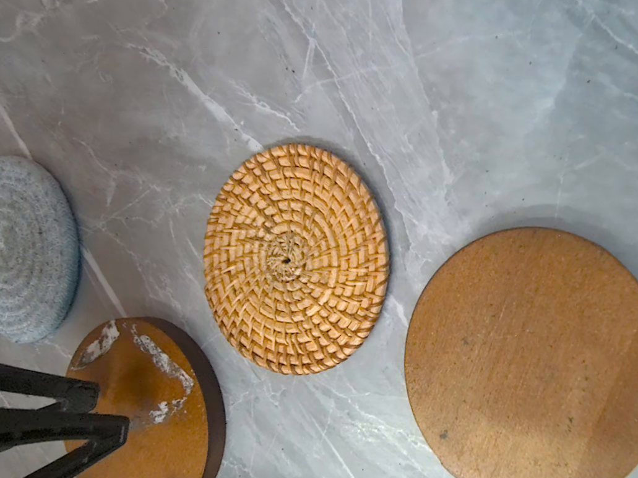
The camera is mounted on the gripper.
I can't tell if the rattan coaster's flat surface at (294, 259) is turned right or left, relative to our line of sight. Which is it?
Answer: Left.
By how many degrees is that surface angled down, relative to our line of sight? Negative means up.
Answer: -3
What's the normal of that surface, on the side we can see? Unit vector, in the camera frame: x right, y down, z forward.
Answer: x=-0.58, y=-0.08, z=-0.81
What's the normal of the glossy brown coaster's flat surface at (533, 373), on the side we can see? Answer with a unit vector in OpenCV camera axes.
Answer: x=-0.57, y=-0.07, z=-0.82
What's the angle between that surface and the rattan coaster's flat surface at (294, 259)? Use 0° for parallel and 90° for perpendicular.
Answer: 1 deg.
